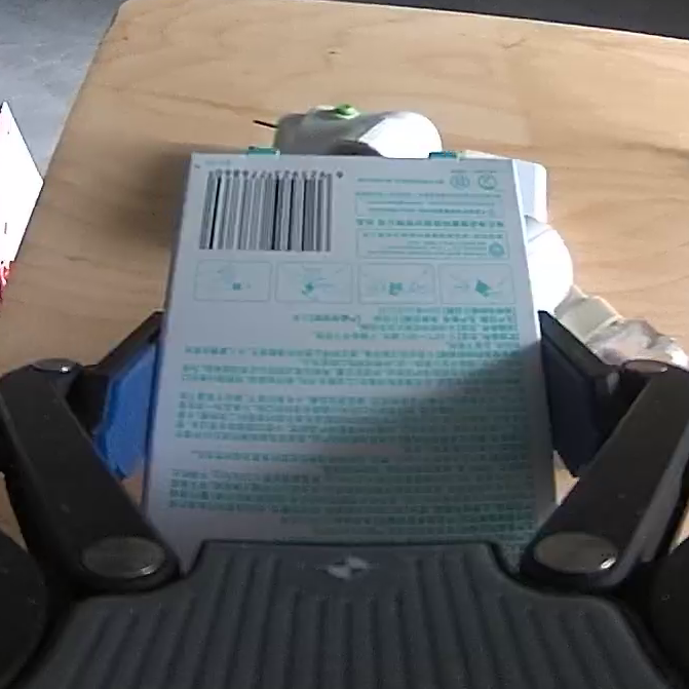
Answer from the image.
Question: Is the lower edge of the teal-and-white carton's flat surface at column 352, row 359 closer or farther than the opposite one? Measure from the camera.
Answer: closer

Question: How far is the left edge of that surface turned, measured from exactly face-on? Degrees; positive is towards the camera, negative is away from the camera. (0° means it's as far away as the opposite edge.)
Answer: 2

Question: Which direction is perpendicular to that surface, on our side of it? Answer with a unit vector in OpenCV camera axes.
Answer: [0.03, -0.40, -0.92]

